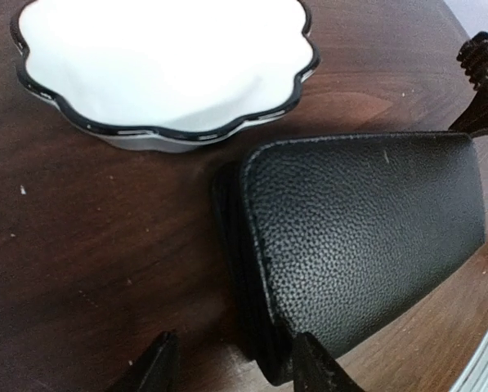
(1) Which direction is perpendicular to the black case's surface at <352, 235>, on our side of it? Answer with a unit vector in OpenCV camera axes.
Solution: [0.33, -0.17, -0.93]
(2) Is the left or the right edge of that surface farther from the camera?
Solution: Right
